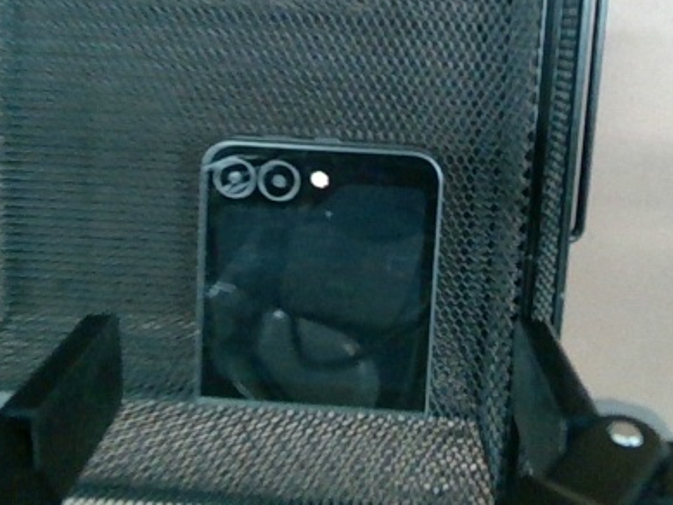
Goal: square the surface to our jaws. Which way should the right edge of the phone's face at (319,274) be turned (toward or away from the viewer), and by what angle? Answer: Turn it 3 deg away from the viewer.
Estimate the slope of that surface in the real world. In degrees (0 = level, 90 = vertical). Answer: 2 deg.
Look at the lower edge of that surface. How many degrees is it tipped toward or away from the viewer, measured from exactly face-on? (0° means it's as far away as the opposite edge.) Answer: 21 deg away.
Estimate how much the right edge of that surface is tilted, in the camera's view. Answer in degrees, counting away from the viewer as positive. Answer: -6
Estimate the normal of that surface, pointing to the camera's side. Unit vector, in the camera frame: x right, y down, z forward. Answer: x=-0.08, y=0.32, z=-0.94
